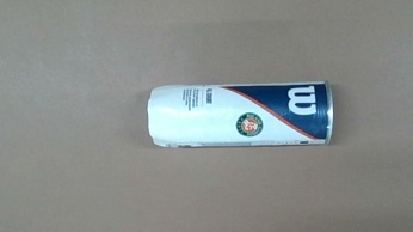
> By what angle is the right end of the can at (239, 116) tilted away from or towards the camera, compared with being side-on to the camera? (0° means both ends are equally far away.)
towards the camera by 2°
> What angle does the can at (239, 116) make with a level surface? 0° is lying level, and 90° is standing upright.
2°
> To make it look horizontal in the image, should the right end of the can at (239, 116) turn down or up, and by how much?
turn it down by 1°
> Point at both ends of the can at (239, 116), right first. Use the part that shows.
(332, 113) and (148, 118)
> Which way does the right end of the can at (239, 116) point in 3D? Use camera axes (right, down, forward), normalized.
x=0.99, y=-0.03, z=-0.11
